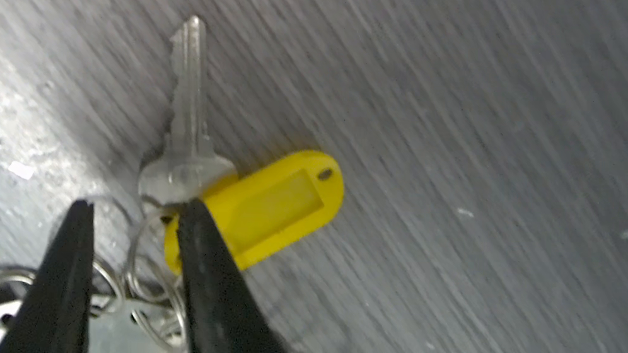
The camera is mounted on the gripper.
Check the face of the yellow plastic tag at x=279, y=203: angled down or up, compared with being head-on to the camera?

down

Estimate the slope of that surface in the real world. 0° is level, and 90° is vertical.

7°

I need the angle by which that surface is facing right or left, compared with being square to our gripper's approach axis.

3° right

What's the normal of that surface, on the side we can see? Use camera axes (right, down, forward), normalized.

[0.39, 0.46, -0.79]

